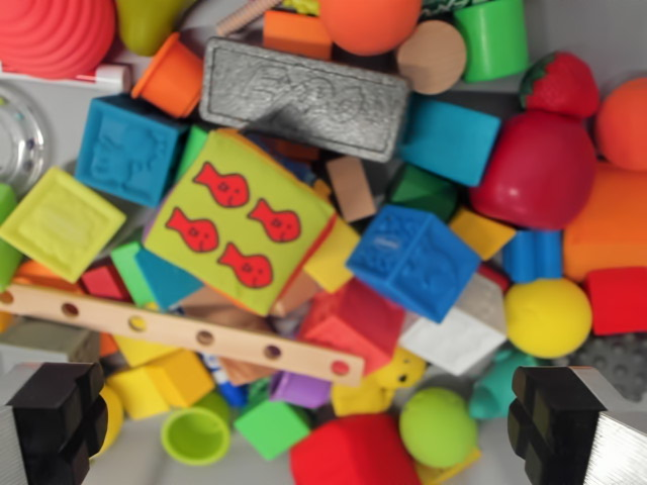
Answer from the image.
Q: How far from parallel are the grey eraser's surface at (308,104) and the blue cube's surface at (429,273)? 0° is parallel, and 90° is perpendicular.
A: 36°
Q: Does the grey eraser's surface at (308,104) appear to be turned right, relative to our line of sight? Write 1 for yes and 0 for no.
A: 0
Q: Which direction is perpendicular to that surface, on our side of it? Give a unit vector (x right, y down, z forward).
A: x=-0.19, y=0.33, z=-0.93
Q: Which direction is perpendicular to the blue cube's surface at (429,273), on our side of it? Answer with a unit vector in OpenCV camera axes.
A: x=0.42, y=0.19, z=-0.89
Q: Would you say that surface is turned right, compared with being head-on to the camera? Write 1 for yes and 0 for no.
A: 1
